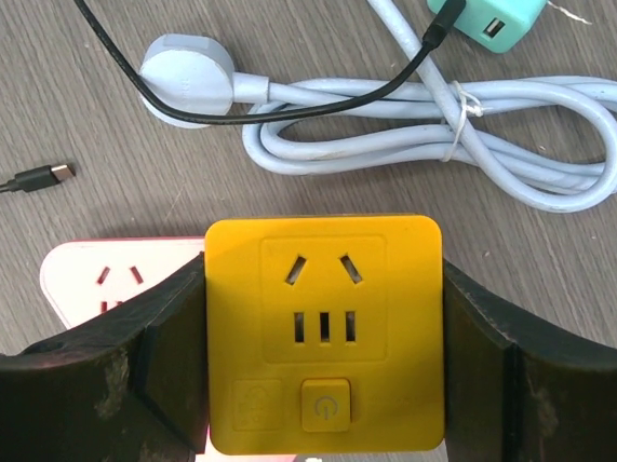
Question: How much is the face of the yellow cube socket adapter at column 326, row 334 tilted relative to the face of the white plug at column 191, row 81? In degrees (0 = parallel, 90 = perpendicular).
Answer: 44°

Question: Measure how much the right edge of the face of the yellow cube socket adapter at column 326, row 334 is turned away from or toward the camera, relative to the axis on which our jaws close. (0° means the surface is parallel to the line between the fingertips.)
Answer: 0°

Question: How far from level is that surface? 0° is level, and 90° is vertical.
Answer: 8°

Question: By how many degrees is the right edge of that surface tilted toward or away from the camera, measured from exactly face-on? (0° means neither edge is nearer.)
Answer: 0°

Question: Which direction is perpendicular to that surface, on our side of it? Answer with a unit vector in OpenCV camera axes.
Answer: x=-0.05, y=0.00, z=-1.00

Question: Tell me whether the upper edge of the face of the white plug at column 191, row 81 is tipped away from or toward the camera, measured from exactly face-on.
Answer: toward

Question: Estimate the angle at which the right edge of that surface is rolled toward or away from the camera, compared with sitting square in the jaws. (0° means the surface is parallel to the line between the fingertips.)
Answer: away by 9°

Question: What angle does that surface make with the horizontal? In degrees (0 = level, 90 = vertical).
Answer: 37°

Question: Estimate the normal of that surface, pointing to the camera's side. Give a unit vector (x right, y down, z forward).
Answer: x=0.11, y=0.68, z=-0.72

